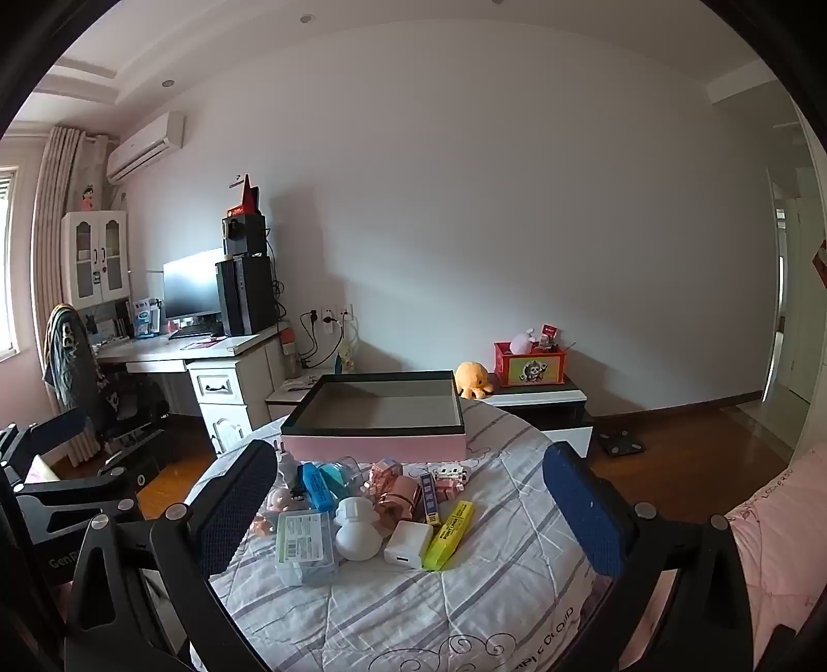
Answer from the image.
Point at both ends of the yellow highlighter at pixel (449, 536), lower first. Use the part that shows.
(427, 570) and (469, 501)
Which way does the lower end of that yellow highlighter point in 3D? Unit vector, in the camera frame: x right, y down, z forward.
x=-0.47, y=0.21, z=-0.86
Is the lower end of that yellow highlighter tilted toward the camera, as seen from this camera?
Yes.
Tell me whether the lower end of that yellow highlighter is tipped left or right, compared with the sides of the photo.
Left.
